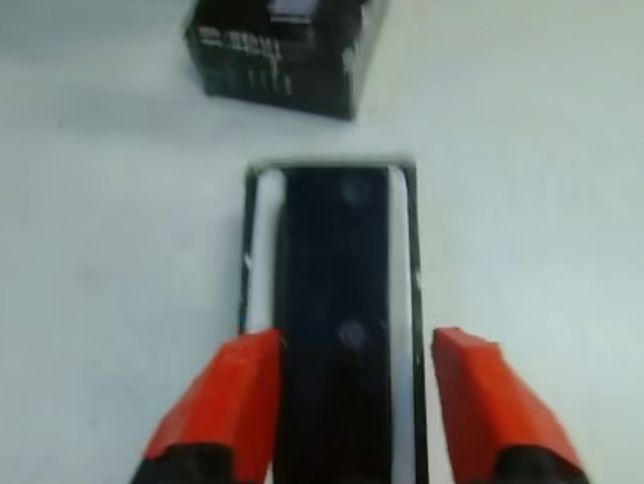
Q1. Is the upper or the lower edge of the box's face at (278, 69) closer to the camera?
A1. Upper.

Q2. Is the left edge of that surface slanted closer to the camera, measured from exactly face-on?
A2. No.

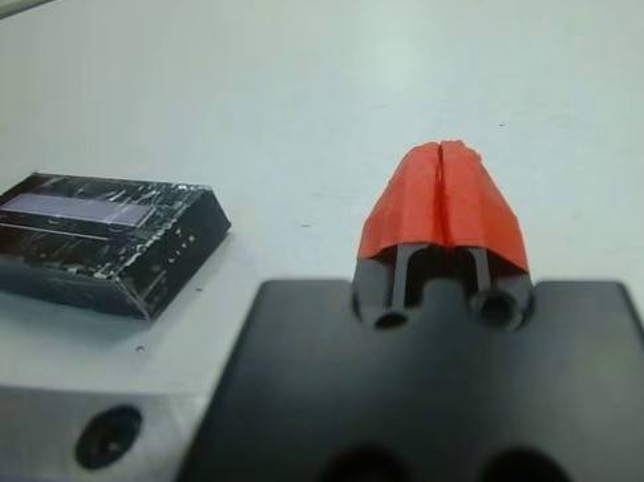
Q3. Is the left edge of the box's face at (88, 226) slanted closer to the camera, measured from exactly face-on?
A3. No.

